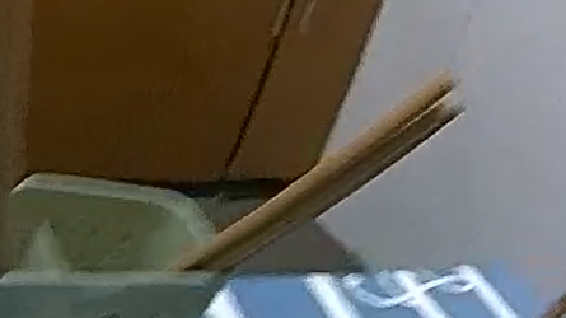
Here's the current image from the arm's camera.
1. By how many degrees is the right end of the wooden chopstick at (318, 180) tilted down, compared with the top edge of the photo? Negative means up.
-36
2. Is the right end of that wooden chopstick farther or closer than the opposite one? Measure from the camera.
closer
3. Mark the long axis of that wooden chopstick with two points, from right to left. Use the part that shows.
(451, 77) and (178, 274)
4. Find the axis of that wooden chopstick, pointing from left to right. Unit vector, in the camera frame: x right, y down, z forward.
[0.78, -0.54, -0.32]
